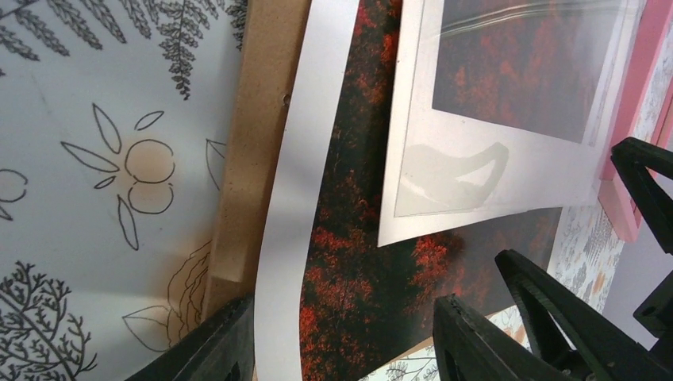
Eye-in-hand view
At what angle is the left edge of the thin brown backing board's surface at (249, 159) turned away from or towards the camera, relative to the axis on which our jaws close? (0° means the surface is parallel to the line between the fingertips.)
towards the camera by 38°

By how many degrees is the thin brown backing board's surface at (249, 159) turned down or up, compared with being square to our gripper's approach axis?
up by 8°

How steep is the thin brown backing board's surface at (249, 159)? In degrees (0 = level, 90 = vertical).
3°

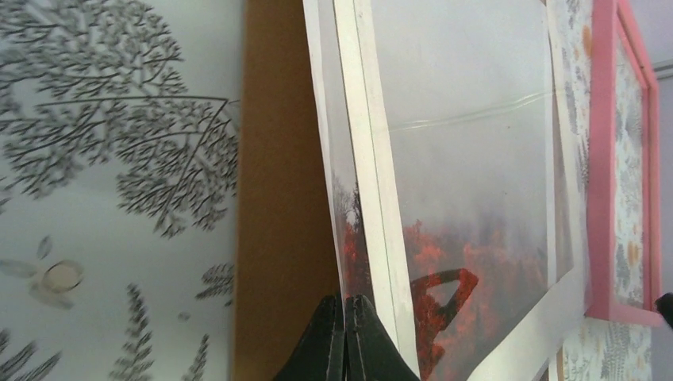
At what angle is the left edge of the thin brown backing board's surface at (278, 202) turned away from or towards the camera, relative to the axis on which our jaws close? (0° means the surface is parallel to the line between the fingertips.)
towards the camera by 38°

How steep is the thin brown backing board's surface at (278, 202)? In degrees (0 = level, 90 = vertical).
3°

